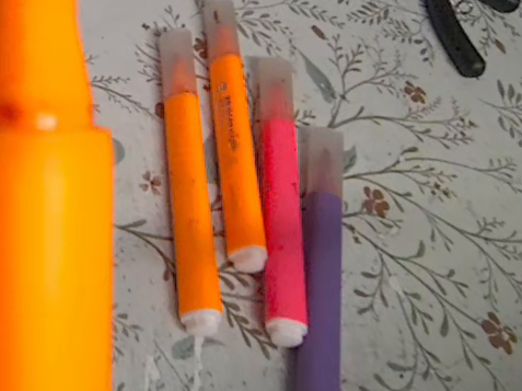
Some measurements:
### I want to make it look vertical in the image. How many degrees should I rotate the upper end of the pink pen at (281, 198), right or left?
Turn it 3 degrees right.

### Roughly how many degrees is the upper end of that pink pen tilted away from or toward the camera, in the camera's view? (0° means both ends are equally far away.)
34 degrees away.

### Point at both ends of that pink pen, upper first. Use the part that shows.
(273, 57) and (290, 347)

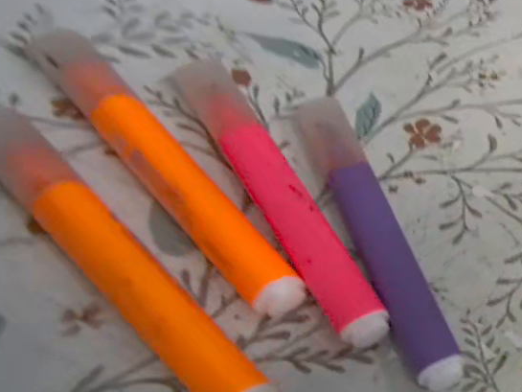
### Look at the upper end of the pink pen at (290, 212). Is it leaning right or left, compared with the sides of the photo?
Left.

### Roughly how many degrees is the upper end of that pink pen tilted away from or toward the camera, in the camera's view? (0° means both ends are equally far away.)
37 degrees away.

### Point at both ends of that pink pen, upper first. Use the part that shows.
(188, 63) and (378, 341)

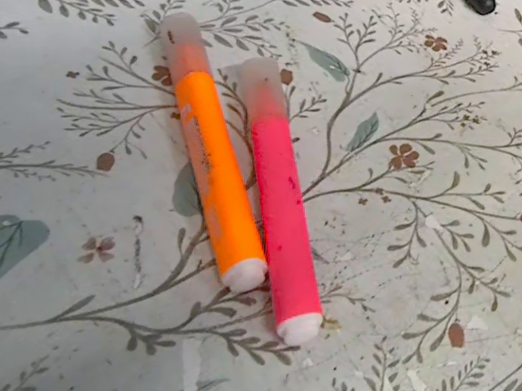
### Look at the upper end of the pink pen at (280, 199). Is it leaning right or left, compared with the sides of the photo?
Left.

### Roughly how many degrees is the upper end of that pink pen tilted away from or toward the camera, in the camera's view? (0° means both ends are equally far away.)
36 degrees away.

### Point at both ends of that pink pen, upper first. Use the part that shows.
(259, 58) and (302, 345)

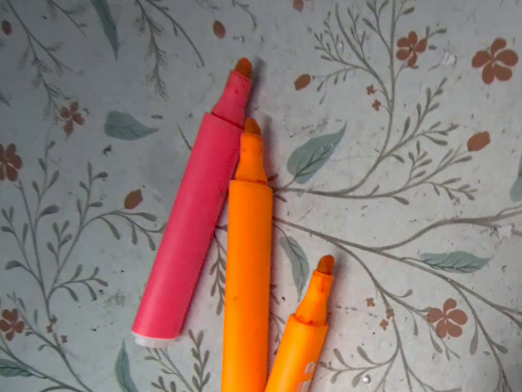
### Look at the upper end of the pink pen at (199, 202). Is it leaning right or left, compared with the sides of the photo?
Right.

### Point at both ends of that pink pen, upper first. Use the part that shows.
(248, 60) and (150, 346)

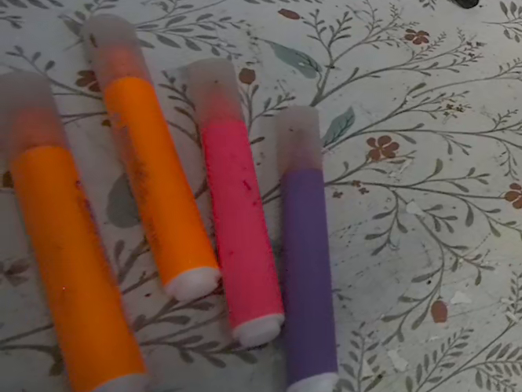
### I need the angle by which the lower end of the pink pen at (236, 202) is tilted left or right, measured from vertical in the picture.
10 degrees right.

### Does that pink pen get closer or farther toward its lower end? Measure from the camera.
Closer.

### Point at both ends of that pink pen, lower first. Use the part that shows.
(262, 344) and (211, 58)

